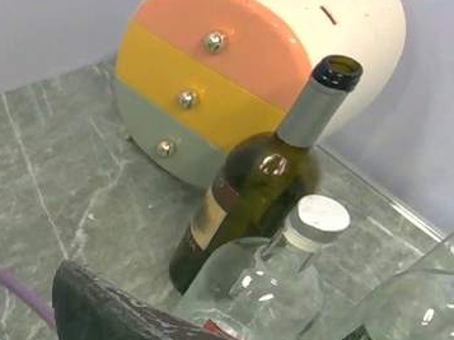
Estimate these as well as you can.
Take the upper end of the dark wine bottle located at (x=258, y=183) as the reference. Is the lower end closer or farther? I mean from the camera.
farther
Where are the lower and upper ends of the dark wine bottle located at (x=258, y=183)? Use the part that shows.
(x=170, y=285) and (x=361, y=63)
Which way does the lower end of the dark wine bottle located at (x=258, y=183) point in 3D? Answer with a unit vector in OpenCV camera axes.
[-0.46, 0.68, 0.57]
